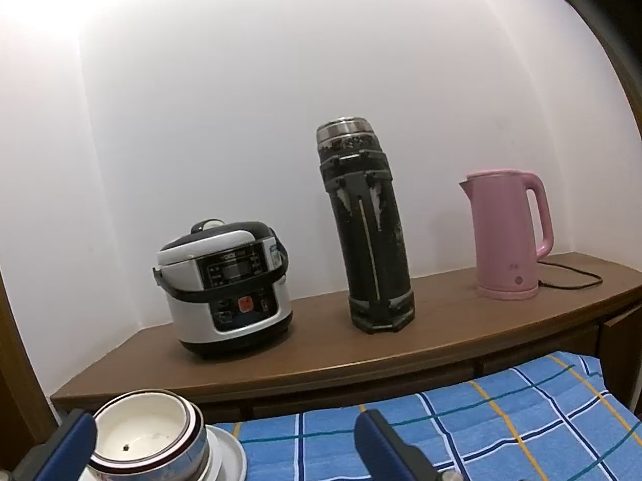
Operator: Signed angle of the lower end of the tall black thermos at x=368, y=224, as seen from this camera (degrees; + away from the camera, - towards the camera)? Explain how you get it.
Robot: Ends: lower x=386, y=332; upper x=336, y=118
Axis, upper to lower (right, down, forward): [0.22, 0.97, 0.06]
Result: 3
